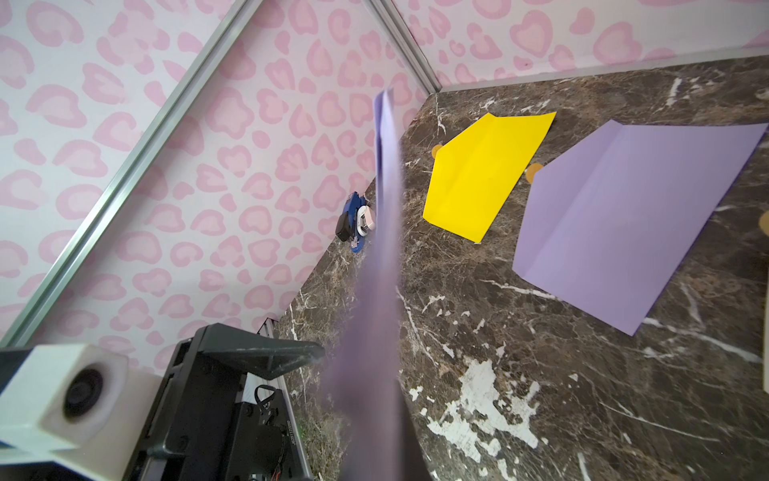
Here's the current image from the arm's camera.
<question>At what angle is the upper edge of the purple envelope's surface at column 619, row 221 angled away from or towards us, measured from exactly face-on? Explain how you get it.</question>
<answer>Normal (right, down, forward): [-0.63, -0.46, -0.62]
Result: away from us by 30 degrees</answer>
